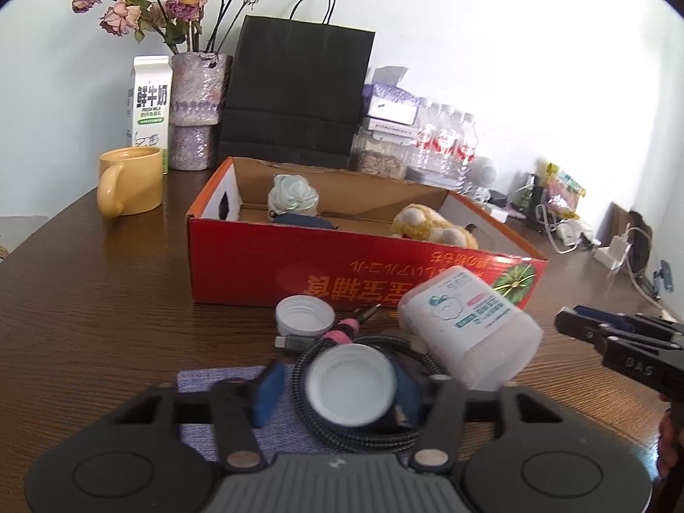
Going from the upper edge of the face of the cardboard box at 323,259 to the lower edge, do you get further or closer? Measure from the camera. Further.
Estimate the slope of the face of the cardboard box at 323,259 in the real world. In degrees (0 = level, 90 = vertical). 87 degrees.
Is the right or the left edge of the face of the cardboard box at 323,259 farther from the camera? Right.
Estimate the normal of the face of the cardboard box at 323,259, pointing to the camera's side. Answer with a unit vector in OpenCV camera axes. (0.18, 0.52, -0.83)
